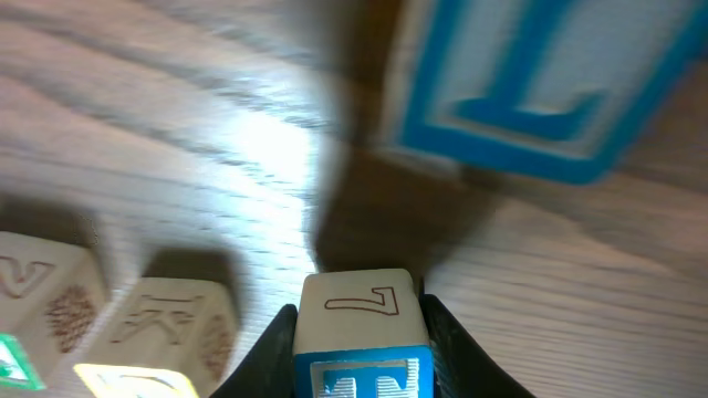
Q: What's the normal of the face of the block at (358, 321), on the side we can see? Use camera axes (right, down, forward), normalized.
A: [-0.08, -0.91, -0.41]
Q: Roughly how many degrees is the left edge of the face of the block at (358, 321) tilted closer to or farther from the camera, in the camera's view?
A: 6 deg farther
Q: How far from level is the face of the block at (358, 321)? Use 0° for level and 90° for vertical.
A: 80 deg
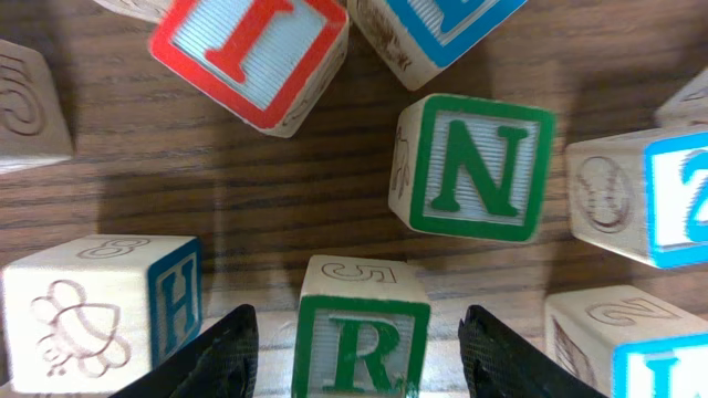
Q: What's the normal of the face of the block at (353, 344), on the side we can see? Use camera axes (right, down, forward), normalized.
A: [0.04, 0.13, -0.99]
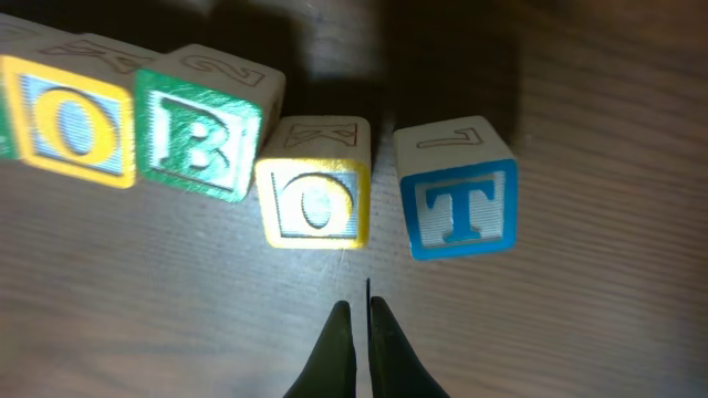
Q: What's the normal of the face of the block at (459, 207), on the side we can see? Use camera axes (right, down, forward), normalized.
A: [-0.03, 0.53, -0.85]
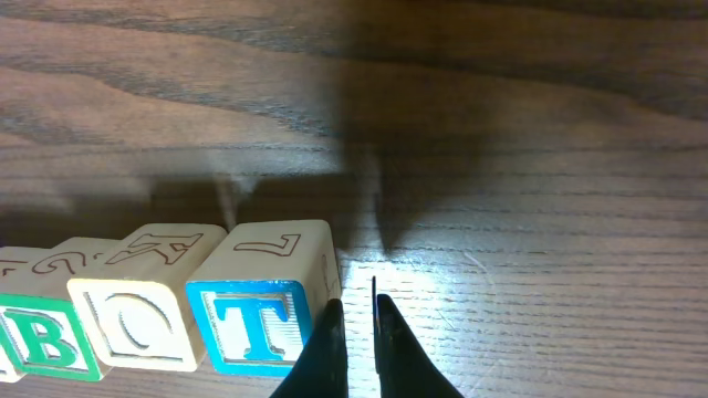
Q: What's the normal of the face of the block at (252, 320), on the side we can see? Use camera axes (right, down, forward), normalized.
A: [-0.12, 0.37, -0.92]
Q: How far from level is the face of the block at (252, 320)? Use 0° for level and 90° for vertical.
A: 1 deg
